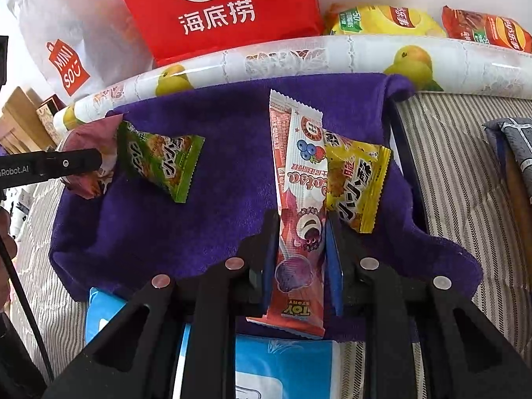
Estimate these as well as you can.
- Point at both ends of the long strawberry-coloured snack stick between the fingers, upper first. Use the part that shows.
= column 298, row 89 and column 299, row 338
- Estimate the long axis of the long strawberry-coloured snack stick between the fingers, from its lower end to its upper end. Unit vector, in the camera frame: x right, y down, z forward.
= x=0.03, y=-0.99, z=0.15
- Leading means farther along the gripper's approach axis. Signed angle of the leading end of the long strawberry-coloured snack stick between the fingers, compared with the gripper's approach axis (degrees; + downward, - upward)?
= -56
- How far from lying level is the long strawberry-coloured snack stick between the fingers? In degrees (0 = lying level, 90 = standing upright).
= 17°
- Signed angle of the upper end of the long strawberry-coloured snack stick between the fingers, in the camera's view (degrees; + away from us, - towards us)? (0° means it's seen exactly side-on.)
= 6
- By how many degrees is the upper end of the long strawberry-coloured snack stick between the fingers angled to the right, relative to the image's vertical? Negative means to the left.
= 0
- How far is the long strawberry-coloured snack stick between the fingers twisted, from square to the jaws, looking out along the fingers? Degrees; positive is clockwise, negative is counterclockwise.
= -1
